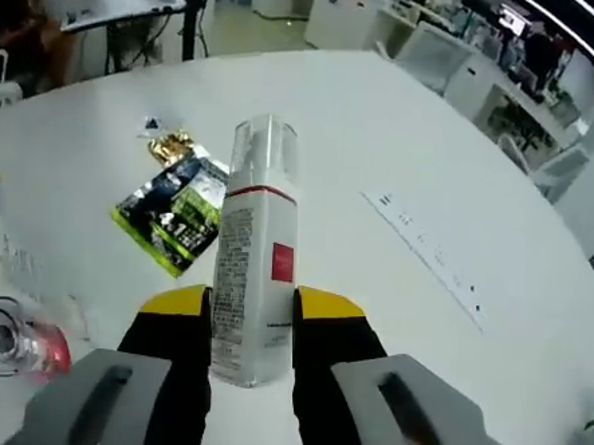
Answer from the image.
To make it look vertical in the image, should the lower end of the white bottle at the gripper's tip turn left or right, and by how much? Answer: turn it 5° right
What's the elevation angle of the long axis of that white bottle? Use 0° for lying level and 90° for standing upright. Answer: 16°
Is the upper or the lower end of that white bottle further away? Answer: upper
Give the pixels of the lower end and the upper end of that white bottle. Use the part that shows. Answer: (246,388) and (268,114)
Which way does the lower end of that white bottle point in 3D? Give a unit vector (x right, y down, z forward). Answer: (-0.02, 0.95, -0.31)
